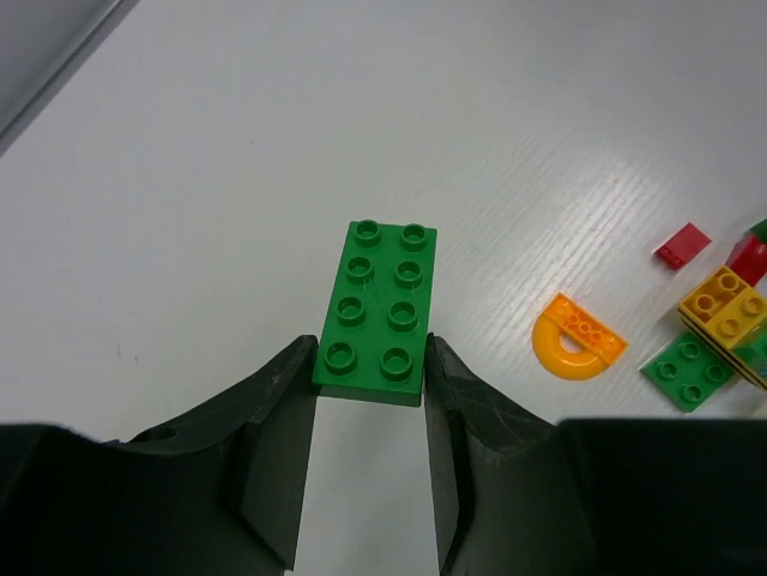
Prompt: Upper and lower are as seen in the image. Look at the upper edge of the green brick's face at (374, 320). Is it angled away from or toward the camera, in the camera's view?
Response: Away.

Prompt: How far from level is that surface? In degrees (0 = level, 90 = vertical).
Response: 26 degrees.

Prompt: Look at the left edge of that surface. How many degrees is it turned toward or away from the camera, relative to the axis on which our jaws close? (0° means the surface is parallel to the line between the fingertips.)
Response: 1 degree toward.

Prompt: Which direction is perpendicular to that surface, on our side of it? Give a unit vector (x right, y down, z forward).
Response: [0.00, -0.58, -0.81]

